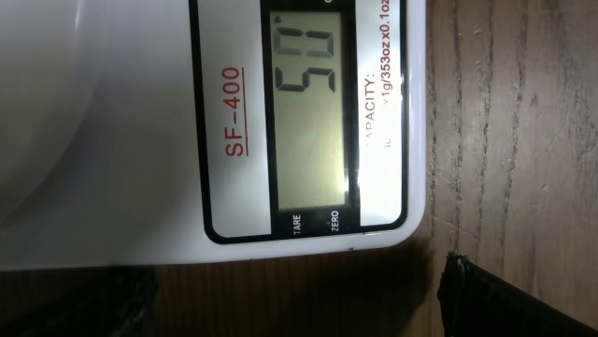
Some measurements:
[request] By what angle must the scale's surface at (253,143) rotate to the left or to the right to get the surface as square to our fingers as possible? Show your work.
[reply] Normal (right, down, forward): (0.10, 0.08, -0.99)
Fingers: (0.01, -0.44, 0.90)
Result: turn it 7 degrees to the left
